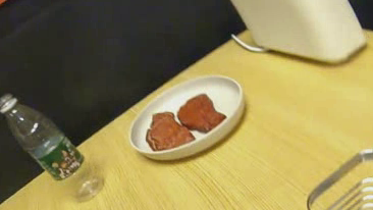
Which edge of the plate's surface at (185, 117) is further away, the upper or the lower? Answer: Upper
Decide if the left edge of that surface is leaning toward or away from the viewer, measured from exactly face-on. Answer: Away
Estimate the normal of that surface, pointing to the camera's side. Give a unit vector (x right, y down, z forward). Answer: [-0.47, -0.75, -0.46]
